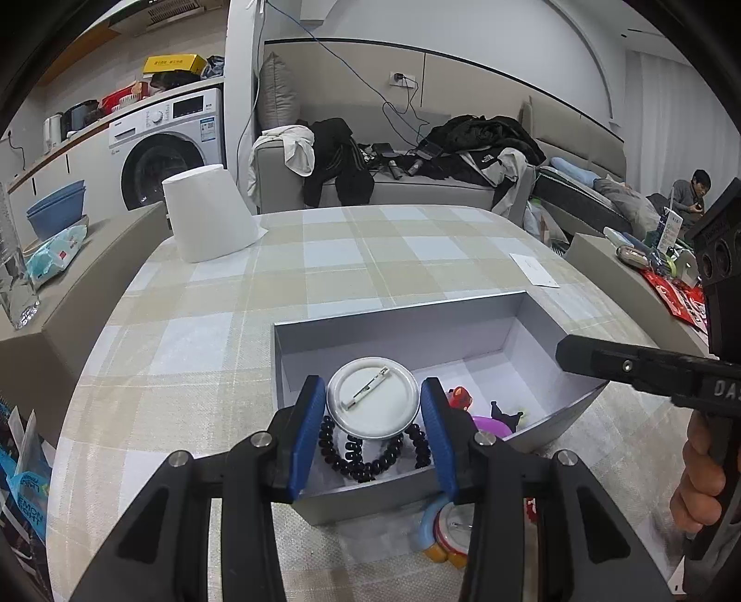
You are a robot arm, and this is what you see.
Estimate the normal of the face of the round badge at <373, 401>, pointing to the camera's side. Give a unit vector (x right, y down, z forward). [0.01, -0.71, -0.70]
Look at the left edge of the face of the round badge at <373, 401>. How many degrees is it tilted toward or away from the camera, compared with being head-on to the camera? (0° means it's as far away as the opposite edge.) Toward by 1 degree.
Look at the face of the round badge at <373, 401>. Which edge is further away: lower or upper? Upper.
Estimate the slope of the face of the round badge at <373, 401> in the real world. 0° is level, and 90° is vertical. 9 degrees.
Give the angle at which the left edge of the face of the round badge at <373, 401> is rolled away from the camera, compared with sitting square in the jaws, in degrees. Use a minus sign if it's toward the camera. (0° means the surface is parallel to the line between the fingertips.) 0
